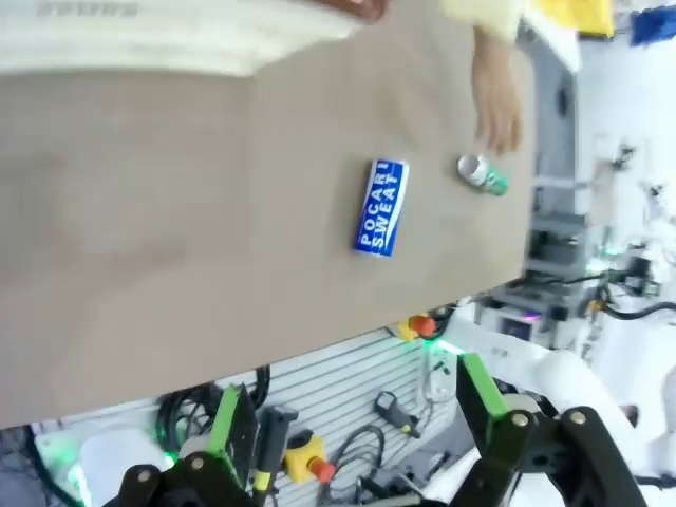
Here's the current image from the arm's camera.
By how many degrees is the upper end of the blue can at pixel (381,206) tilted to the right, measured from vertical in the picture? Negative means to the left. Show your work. Ends: upper (393,158); lower (369,255)
Result: 14
